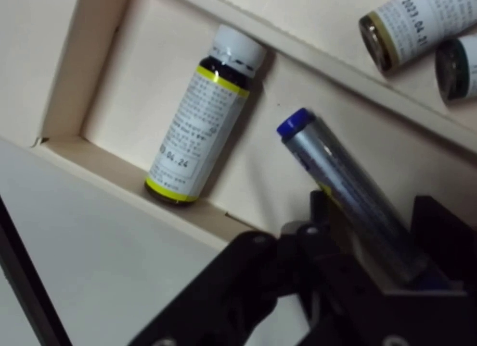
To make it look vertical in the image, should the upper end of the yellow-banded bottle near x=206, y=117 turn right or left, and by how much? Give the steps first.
Ends: upper x=245, y=34; lower x=167, y=199
Result: Turn it left by 25 degrees.
